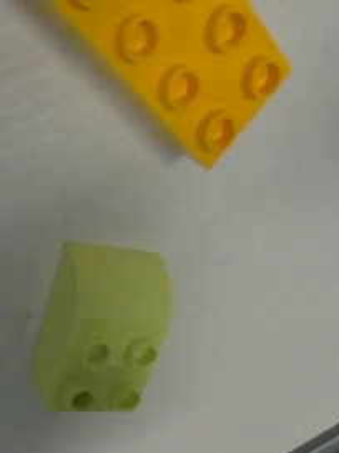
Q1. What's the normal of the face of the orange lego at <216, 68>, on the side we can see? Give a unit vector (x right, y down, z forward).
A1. x=0.48, y=0.40, z=-0.78

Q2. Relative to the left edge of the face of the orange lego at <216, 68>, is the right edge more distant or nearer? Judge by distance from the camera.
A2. More distant.

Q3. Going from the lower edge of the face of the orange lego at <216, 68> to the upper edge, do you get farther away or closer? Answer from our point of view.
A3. Closer.

